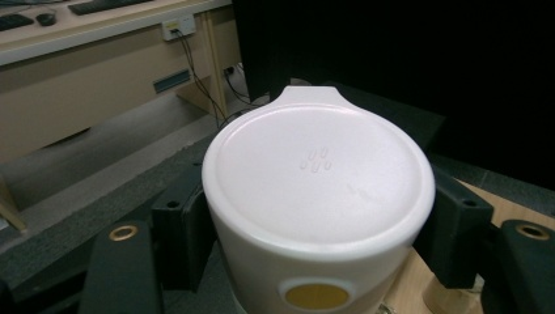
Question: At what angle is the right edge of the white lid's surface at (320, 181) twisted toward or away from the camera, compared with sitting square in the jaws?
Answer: 2 degrees away.

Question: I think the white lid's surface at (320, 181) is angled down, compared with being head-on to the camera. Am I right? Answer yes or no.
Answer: No.

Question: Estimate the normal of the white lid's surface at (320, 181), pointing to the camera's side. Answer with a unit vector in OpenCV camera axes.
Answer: (0.03, -0.70, -0.72)

